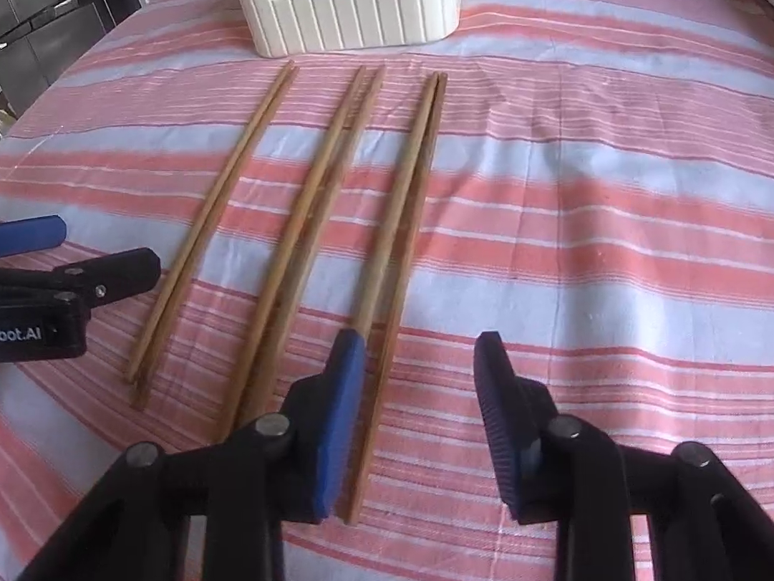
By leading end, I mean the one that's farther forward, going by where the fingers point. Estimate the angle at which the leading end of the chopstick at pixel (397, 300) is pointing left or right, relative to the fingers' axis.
Right by 10 deg.
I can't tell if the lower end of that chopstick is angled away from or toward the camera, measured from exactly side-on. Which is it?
Toward.
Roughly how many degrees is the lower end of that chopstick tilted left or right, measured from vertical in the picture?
Left by 11 deg.
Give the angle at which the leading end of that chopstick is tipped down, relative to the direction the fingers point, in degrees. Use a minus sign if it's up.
-36
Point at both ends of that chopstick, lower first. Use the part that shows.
(352, 524) and (443, 73)
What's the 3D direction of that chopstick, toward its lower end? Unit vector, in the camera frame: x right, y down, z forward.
[-0.19, 0.85, -0.50]
